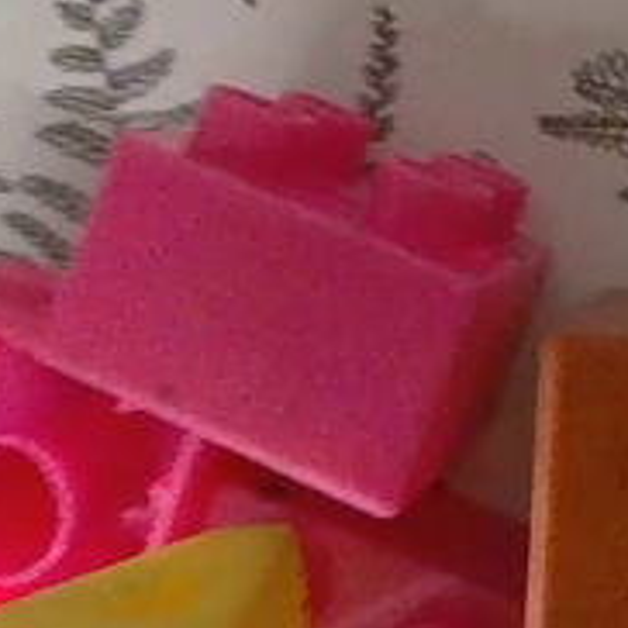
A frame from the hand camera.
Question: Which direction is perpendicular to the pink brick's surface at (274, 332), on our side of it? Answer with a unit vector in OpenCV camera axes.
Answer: [-0.34, 0.11, -0.93]

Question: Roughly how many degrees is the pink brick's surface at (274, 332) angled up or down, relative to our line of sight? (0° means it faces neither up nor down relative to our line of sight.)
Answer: down by 8°

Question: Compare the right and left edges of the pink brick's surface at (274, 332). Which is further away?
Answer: the left edge

